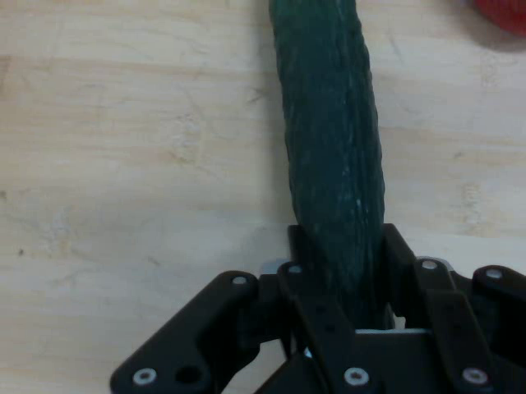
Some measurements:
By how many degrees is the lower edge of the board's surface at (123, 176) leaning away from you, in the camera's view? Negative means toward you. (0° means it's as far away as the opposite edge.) -18
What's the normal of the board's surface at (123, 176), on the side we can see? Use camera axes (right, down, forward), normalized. x=-0.03, y=-0.25, z=-0.97
